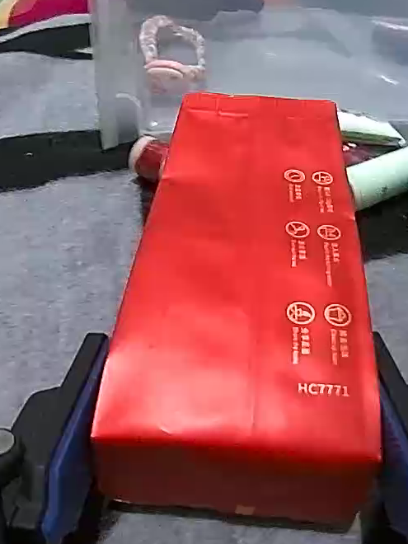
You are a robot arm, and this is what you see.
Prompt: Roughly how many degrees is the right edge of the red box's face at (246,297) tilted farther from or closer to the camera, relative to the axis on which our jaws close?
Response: farther by 2 deg

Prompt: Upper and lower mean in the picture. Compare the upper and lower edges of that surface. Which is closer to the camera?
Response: lower

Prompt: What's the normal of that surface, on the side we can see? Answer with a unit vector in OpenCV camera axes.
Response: [0.01, -0.66, -0.75]

